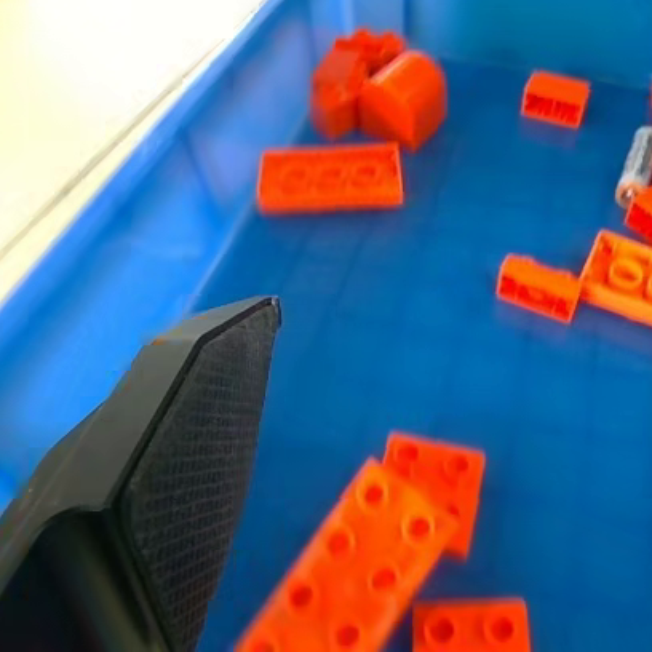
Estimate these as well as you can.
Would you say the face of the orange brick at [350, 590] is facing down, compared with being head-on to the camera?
no
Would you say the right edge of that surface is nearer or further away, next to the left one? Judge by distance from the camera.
nearer
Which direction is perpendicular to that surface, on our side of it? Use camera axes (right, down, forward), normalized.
x=-0.17, y=-0.52, z=-0.83
